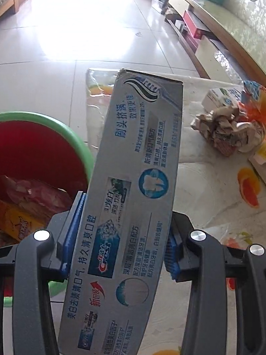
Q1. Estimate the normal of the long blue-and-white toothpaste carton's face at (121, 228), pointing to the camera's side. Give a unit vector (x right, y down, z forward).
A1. x=0.11, y=-0.21, z=-0.97

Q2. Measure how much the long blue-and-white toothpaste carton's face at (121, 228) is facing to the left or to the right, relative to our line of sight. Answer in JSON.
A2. {"direction": "right", "degrees": 3}

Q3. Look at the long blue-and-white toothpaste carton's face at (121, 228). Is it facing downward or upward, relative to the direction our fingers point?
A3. up

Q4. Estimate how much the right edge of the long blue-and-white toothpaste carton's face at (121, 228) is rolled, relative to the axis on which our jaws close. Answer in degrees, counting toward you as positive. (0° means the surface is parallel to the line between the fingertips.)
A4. -2

